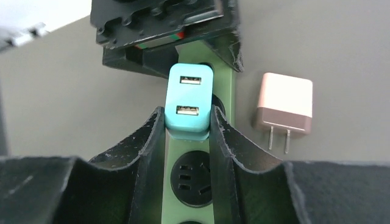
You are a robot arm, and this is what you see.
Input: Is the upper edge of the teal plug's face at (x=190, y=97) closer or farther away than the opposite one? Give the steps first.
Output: Normal (right, down, forward): x=0.06, y=-0.21, z=-0.98
Result: Farther away
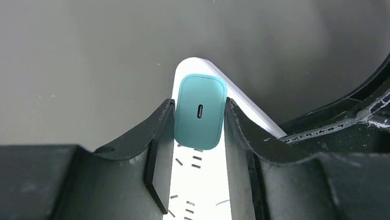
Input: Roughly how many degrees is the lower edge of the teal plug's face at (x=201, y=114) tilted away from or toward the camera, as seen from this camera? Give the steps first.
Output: Normal (right, down, forward): x=-0.07, y=0.13, z=-0.99
Result: 9 degrees away
